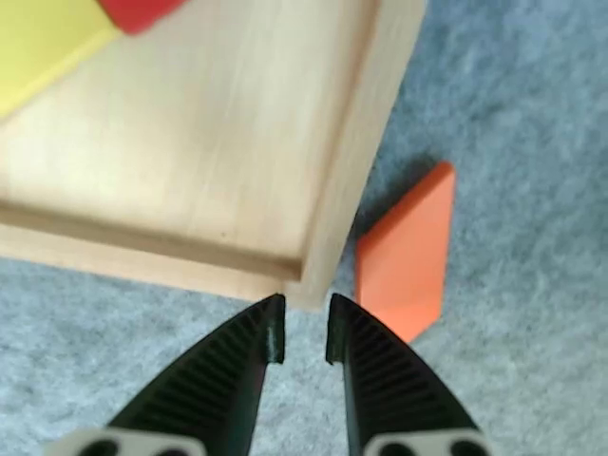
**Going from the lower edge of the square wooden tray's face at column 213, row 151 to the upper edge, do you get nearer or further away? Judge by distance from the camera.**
nearer

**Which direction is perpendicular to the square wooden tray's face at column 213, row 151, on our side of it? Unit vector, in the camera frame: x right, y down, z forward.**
x=0.05, y=0.46, z=-0.89

